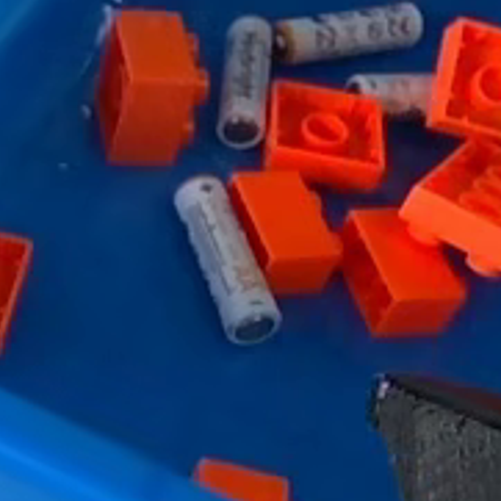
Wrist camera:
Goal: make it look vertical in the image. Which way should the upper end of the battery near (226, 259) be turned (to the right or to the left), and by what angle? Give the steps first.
Ends: upper (192, 178); lower (260, 342)
Result: Turn it to the right by 23 deg.

